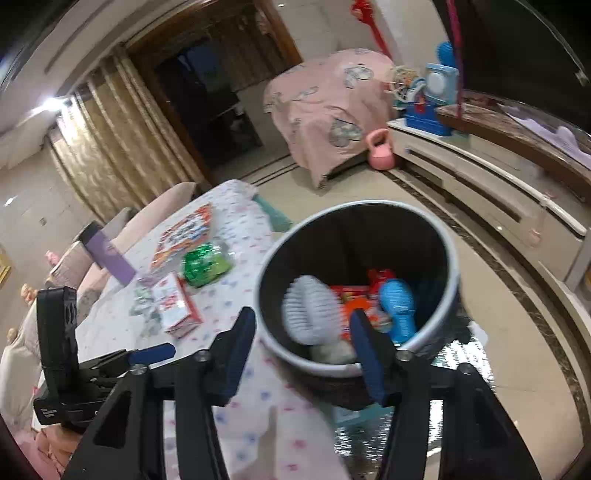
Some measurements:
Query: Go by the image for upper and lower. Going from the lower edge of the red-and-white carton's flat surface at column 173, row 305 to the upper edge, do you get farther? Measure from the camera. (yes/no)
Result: yes
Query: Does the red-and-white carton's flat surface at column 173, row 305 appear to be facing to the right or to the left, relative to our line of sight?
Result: left
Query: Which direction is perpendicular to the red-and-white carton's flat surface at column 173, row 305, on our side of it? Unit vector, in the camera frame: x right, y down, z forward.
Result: [-0.14, -0.65, -0.75]
